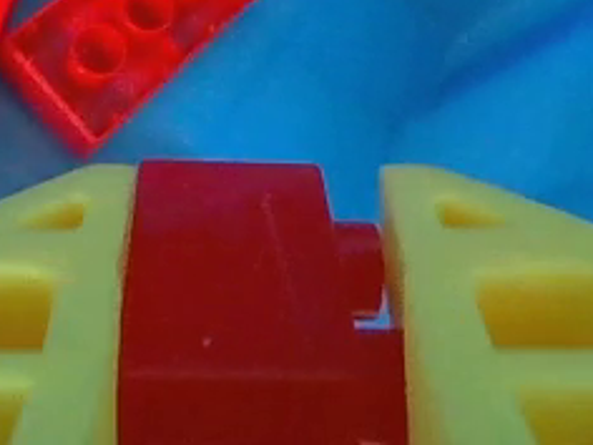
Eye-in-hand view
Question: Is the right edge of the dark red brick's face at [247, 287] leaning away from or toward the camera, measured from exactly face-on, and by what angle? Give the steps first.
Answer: Normal (right, down, forward): [0.12, -0.77, -0.63]
Result: Away by 8°

